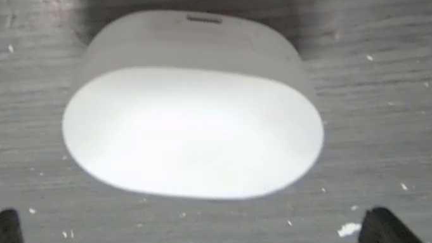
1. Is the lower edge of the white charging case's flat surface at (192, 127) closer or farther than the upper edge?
Farther.
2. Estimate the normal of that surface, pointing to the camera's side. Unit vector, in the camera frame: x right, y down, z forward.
[0.03, 0.75, -0.66]
